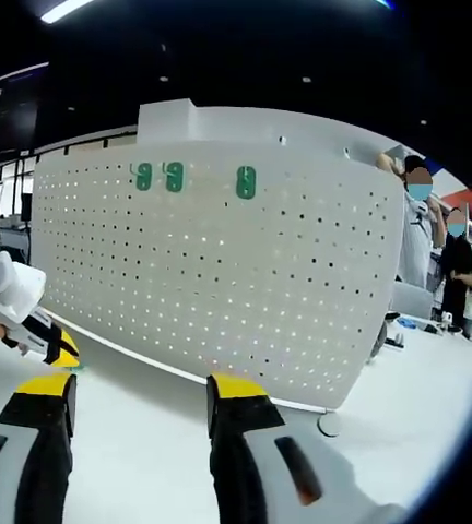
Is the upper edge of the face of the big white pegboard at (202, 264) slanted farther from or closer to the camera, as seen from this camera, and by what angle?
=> Closer by 9 deg.
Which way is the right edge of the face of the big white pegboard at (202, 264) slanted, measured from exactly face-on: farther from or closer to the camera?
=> Closer.
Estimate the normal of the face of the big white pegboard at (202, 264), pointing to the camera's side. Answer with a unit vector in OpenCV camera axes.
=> (-0.14, 0.14, -0.98)
